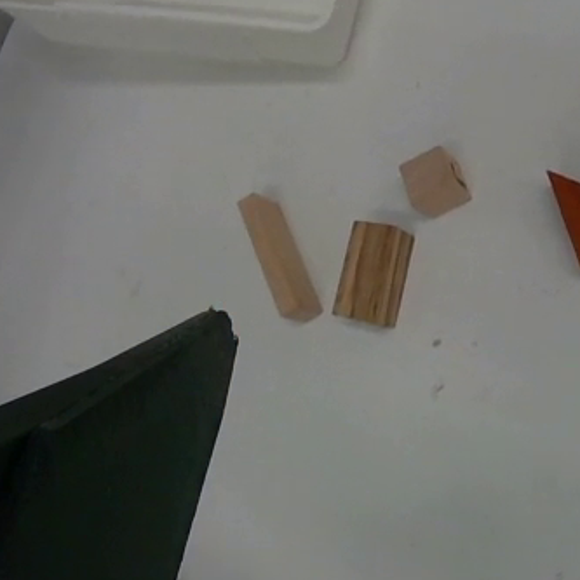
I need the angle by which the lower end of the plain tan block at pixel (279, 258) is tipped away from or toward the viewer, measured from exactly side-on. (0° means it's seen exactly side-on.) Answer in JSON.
{"direction": "toward", "degrees": 23}
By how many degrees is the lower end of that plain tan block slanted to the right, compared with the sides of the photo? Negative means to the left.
22
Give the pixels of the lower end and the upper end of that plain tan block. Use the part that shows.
(304, 321) and (253, 194)
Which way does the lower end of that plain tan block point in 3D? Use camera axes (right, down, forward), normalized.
x=0.35, y=0.87, z=-0.34
